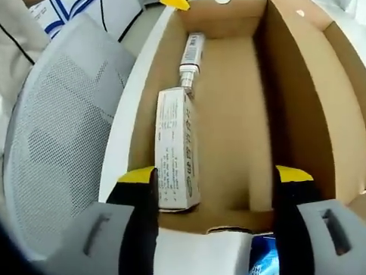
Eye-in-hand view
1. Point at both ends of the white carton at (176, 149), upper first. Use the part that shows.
(177, 87) and (178, 210)
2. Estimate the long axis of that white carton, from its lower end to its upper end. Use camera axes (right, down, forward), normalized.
(0.00, -0.95, 0.32)
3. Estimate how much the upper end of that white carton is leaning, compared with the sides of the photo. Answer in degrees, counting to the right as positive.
-1
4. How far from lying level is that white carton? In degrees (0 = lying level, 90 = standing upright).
0°
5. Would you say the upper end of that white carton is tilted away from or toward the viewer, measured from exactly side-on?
away from the viewer
